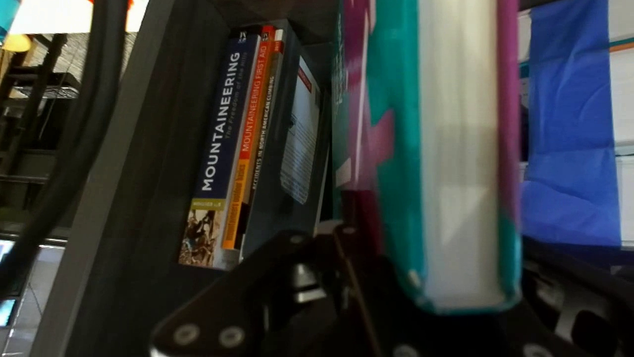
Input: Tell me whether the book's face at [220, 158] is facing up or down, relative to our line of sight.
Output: Up
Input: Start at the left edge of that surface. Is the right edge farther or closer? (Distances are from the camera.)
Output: Closer
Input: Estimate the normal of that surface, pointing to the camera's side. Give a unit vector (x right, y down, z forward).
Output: x=-0.29, y=-0.33, z=-0.90
